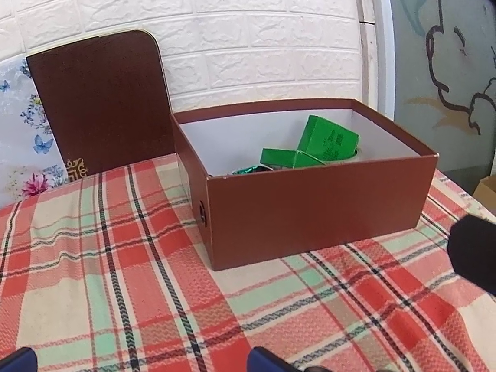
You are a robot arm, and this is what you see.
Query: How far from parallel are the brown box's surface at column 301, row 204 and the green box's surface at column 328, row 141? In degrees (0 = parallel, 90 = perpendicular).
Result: 46°
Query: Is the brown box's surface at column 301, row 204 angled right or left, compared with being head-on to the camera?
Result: Right
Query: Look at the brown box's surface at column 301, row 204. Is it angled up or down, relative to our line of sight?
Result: Down
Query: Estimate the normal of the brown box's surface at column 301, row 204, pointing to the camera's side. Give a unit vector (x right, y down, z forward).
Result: x=0.32, y=0.53, z=-0.79
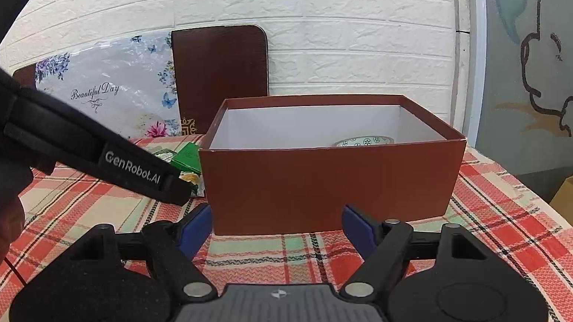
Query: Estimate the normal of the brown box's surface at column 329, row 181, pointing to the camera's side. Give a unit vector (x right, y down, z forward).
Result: x=0.07, y=0.49, z=-0.87
